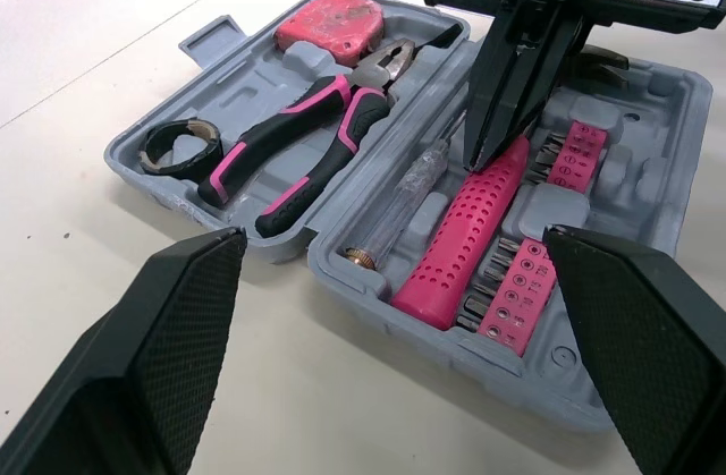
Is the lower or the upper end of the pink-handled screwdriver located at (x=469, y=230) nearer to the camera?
The lower end
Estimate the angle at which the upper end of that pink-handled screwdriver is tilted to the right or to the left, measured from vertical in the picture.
31 degrees to the right
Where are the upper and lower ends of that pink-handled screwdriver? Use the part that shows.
(x=524, y=137) and (x=416, y=320)
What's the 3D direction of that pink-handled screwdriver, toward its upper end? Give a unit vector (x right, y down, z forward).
(0.54, -0.72, 0.43)
